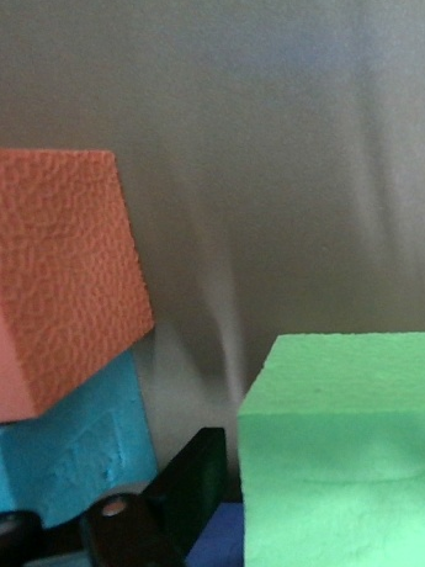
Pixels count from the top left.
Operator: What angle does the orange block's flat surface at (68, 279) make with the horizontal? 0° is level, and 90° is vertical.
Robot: 88°
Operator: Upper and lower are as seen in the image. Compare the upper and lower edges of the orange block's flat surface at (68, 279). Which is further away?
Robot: The upper edge
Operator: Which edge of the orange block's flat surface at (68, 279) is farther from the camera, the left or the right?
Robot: The right edge
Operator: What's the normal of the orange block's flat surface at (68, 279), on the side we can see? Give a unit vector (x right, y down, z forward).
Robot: x=0.93, y=-0.11, z=-0.36
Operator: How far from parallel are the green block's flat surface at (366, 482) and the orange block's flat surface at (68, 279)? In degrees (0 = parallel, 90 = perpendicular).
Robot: 87°
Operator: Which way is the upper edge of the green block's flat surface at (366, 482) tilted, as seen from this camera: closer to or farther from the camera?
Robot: Closer to the camera
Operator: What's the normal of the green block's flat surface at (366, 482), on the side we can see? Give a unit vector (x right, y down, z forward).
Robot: x=-0.27, y=0.25, z=-0.93
